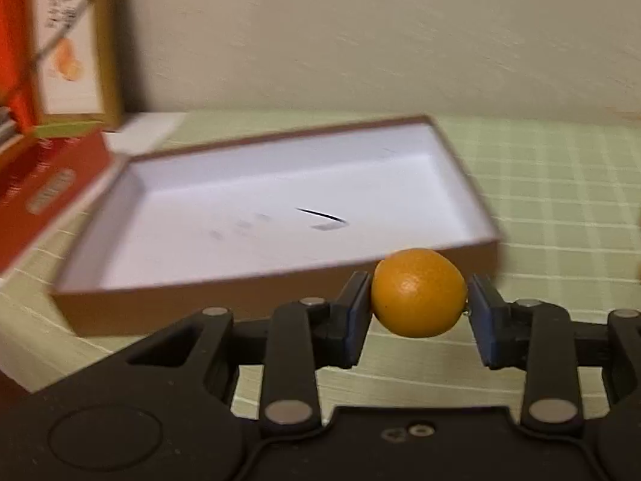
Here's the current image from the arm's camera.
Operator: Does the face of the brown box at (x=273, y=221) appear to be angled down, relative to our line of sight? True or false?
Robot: false
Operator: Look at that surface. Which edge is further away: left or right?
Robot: left
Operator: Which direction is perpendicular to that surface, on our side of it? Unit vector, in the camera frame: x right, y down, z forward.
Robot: [-0.15, -0.77, -0.62]
